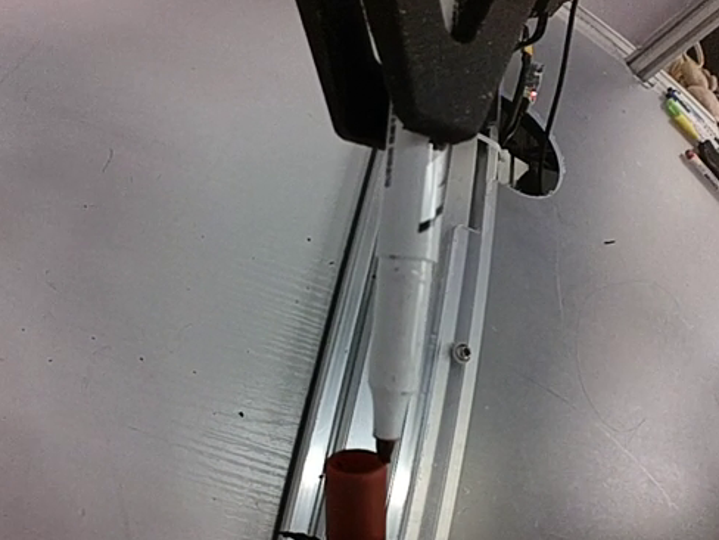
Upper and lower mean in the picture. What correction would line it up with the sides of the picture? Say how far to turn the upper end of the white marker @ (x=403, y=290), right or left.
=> turn it left by 5°
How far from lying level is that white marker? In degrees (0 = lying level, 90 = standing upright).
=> 27°
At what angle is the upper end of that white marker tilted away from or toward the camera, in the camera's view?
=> toward by 7°
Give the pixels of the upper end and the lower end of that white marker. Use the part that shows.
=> (x=418, y=120) and (x=386, y=459)
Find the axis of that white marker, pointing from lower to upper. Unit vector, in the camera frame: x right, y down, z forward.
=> x=0.08, y=-0.99, z=-0.07
